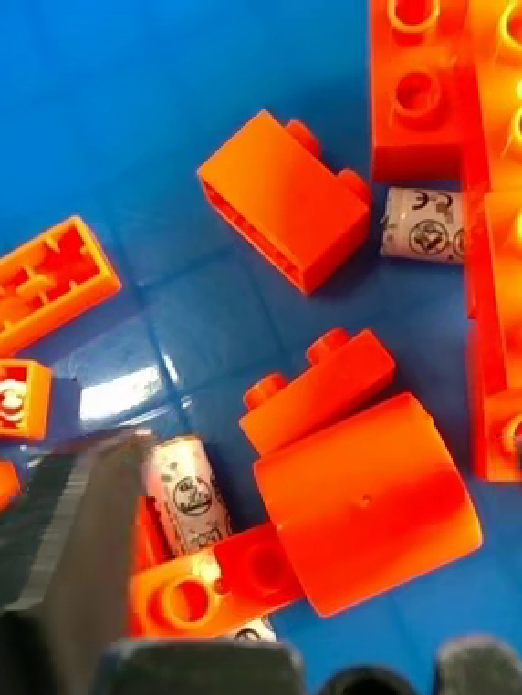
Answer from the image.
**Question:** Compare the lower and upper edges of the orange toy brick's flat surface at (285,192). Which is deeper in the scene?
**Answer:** Upper

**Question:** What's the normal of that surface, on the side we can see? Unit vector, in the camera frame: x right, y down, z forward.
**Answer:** [-0.08, -0.27, -0.96]

